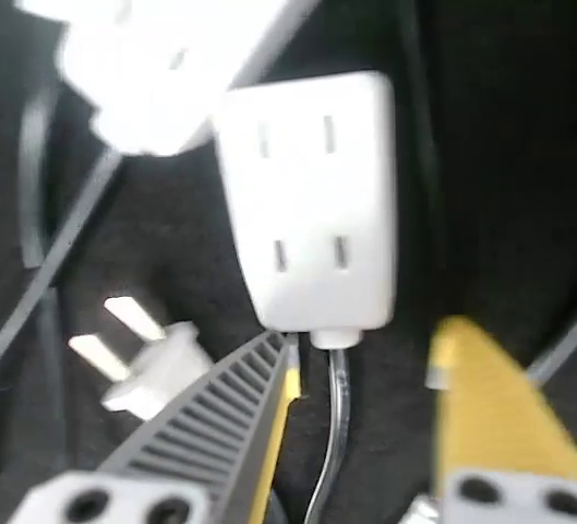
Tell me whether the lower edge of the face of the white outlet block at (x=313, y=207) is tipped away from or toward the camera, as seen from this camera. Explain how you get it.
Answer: Normal (right, down, forward): x=-0.29, y=0.40, z=-0.87
Result: Away.
